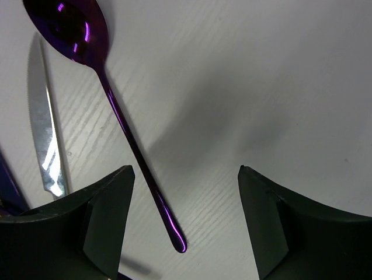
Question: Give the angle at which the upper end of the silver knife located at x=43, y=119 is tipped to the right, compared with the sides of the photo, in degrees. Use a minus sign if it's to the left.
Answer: -9

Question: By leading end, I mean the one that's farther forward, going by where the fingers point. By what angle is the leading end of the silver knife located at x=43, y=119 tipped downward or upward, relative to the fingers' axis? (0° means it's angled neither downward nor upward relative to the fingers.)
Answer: Upward by 58 degrees.

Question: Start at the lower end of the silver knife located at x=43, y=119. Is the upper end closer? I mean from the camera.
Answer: Yes.

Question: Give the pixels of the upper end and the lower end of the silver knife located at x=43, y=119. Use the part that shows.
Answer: x=30, y=32 and x=55, y=199

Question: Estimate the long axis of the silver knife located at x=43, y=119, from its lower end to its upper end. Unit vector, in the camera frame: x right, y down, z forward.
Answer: [0.03, -0.96, -0.29]

